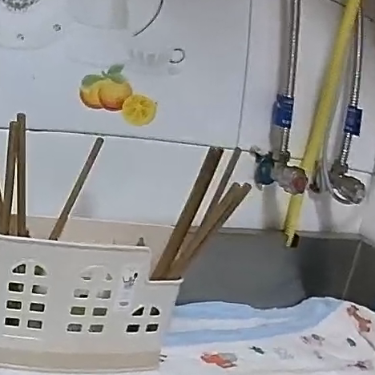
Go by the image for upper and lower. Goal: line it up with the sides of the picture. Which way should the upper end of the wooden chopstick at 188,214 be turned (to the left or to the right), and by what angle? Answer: turn it 24 degrees left
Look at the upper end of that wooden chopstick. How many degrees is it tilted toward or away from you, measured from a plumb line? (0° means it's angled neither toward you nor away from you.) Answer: 8 degrees toward
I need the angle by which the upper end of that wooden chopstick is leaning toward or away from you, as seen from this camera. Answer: 22 degrees toward
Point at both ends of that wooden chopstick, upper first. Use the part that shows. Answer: 217,146 and 156,280
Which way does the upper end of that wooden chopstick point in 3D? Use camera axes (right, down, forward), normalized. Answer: (0.39, -0.86, -0.33)
